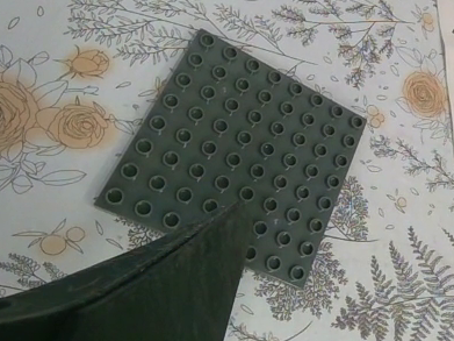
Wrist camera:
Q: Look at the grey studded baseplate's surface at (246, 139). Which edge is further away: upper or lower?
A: the upper edge
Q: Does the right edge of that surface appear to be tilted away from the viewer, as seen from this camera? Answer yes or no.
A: yes
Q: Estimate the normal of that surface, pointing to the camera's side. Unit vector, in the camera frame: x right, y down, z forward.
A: [0.18, -0.23, -0.96]
